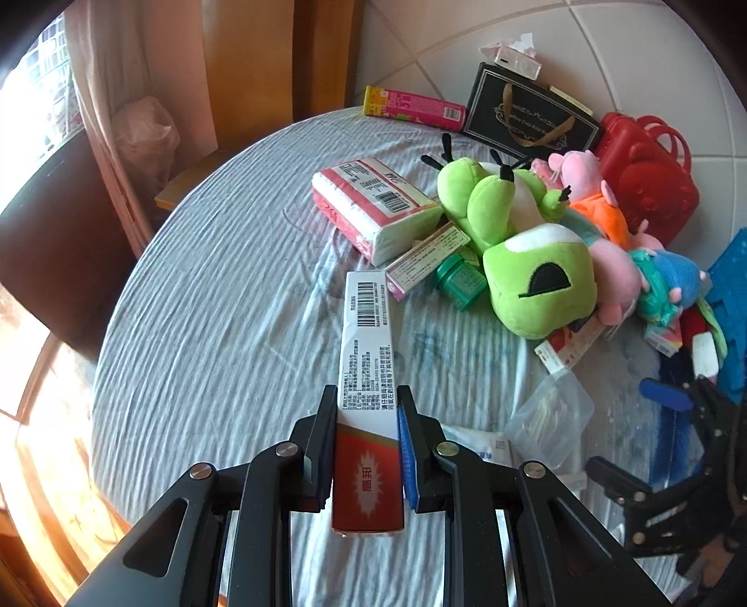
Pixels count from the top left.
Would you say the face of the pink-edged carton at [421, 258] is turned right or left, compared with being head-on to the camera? right
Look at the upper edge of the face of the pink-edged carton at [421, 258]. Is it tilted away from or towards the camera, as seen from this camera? away
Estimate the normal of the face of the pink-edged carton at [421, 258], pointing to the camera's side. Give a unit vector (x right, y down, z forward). (0.11, -0.38, -0.92)
